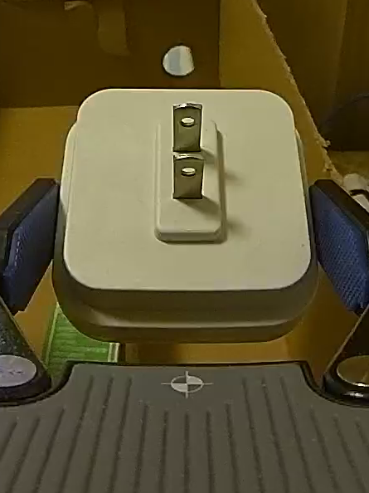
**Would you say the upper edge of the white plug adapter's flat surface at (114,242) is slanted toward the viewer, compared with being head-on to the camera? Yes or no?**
no

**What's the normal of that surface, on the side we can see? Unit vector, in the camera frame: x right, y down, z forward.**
[0.03, -0.43, -0.90]

